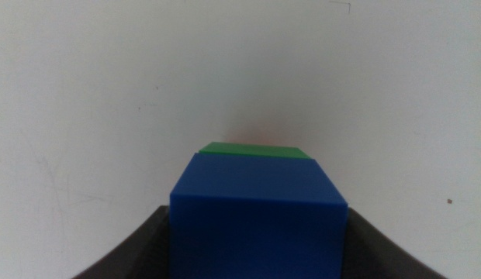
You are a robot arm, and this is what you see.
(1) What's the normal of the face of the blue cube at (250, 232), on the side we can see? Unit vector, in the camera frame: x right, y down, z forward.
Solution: x=0.06, y=0.07, z=-1.00
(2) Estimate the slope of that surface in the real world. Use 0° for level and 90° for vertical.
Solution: 4°
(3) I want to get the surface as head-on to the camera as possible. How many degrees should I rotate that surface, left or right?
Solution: Turn it left by 5°
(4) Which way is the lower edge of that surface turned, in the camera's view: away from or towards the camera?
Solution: Away from the camera
